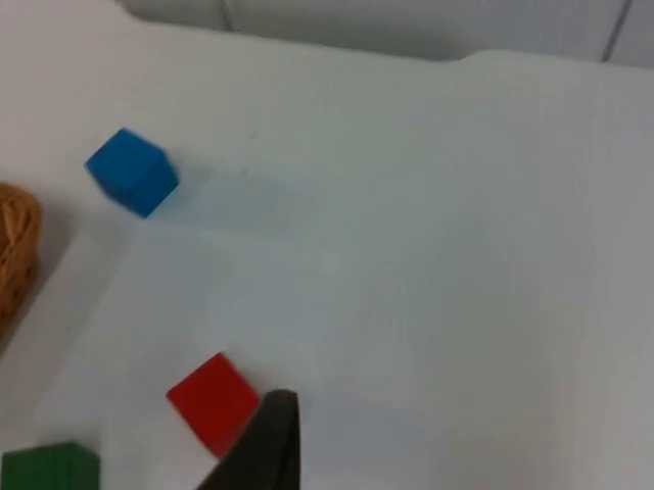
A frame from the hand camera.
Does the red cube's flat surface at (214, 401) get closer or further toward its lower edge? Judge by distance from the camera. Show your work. Normal (right, down, forward): (-0.06, -0.50, -0.86)
Result: Closer.
